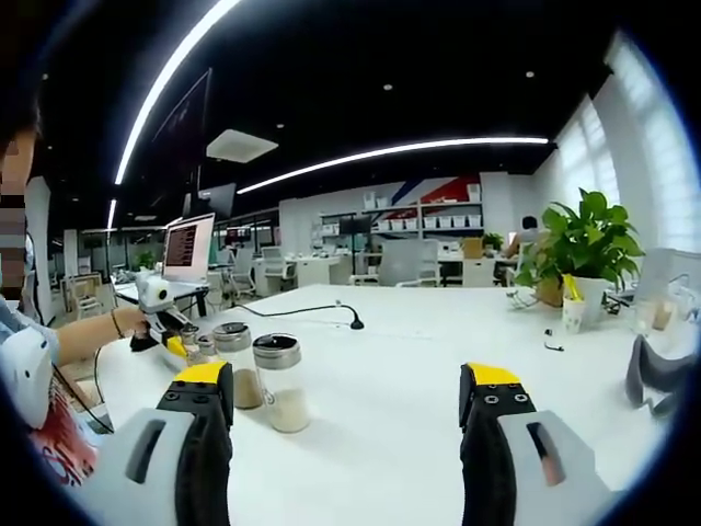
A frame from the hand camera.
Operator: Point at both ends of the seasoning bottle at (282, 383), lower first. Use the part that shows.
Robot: (293, 431) and (274, 334)
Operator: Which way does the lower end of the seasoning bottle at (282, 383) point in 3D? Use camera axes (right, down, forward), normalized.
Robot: [0.04, 1.00, 0.05]
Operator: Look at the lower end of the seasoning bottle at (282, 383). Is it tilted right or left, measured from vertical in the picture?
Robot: Right.
